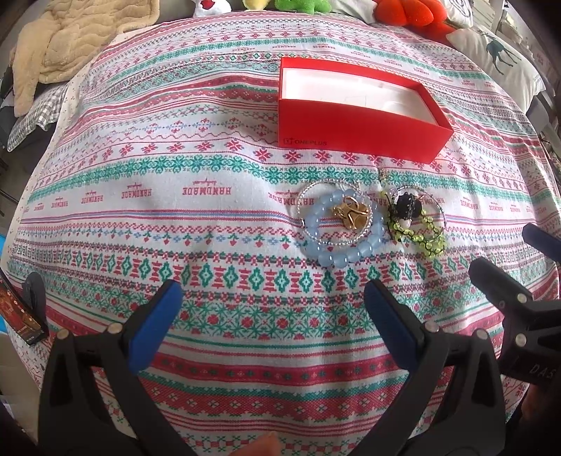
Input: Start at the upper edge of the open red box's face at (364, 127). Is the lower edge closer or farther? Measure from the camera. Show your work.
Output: Normal (right, down, forward): x=-0.04, y=0.93, z=-0.37
Result: Farther
